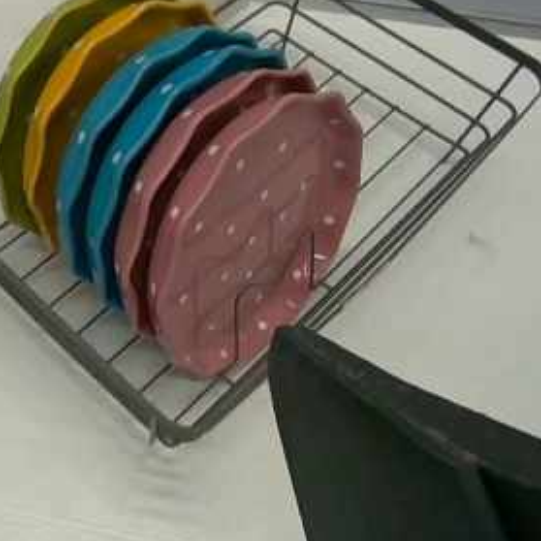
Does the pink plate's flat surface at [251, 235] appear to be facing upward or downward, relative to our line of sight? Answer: Down.
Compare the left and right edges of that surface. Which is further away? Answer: Right.
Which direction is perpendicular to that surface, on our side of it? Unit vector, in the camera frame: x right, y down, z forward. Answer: (0.78, 0.43, -0.45)
